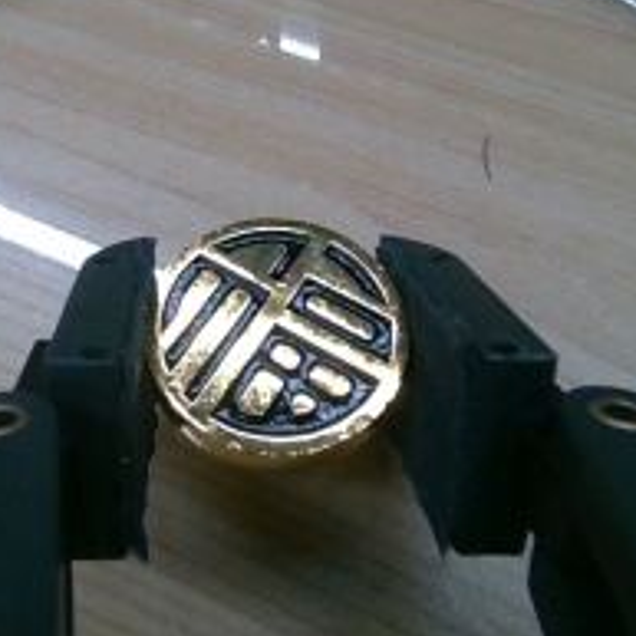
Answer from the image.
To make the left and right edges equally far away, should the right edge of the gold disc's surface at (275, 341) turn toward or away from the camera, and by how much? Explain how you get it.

Normal (right, down, forward): [0.08, -0.46, -0.88]
Result: Turn it toward the camera by 2 deg.

